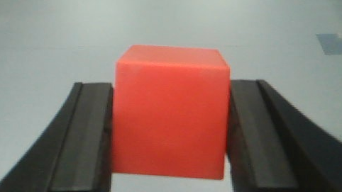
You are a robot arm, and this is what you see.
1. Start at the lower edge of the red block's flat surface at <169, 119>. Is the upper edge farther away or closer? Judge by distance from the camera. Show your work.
Normal (right, down, forward): [0.05, 0.43, -0.90]
Result: Closer.
